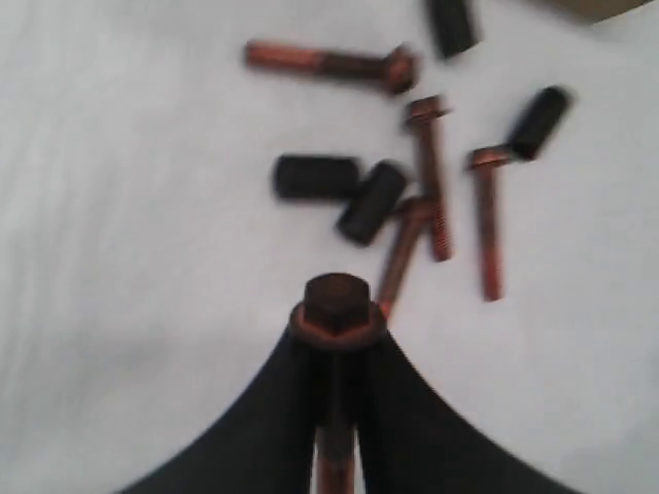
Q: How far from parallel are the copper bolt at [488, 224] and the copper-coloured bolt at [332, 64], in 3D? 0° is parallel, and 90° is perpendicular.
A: 75 degrees
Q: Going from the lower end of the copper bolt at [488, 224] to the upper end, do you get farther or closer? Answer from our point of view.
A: closer
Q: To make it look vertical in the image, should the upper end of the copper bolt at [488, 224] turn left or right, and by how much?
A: turn it right by 4 degrees
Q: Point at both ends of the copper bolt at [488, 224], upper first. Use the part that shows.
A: [483, 148] and [493, 301]
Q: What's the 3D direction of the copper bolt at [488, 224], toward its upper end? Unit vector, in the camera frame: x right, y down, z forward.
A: x=-0.13, y=-0.95, z=-0.27
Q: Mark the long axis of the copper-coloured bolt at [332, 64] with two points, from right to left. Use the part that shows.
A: [418, 76] and [246, 52]
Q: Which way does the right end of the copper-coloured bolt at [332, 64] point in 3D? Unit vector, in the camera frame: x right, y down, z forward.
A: x=0.99, y=0.10, z=0.10
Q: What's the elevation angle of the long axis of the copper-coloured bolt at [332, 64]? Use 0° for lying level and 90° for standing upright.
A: 16 degrees
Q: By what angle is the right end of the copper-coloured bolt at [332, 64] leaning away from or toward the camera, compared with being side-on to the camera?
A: away from the camera by 4 degrees
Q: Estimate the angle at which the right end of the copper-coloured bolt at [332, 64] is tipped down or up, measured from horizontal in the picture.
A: down by 8 degrees
